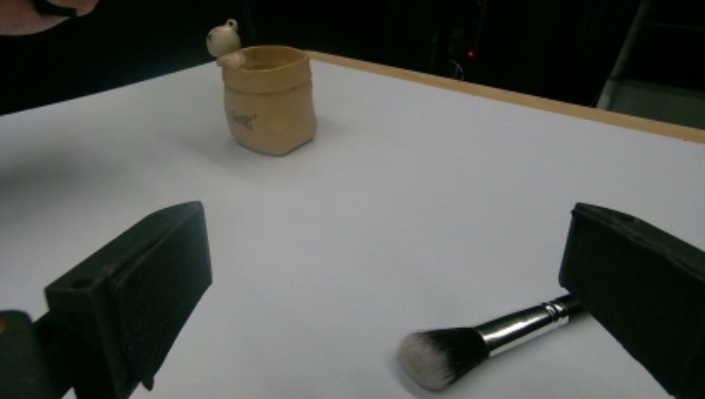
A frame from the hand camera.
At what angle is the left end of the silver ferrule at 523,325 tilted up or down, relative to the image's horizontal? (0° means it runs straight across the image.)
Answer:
Down by 20 deg
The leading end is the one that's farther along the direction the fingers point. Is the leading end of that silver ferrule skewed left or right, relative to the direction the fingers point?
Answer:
Right
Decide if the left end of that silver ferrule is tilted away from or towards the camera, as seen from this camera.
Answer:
Towards the camera
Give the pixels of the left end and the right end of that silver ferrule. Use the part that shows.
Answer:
481,341 and 568,309
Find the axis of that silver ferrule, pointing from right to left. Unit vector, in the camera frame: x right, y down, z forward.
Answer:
(-0.94, 0.19, -0.29)
